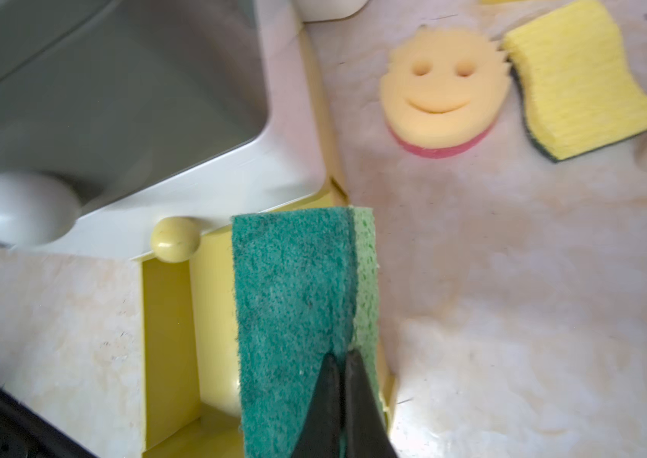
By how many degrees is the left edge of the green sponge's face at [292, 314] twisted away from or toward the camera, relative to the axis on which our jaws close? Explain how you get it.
Normal (right, down, forward): (-0.56, -0.03, -0.83)
Line between the fingertips: (1.00, 0.01, -0.07)
Result: 30 degrees away.
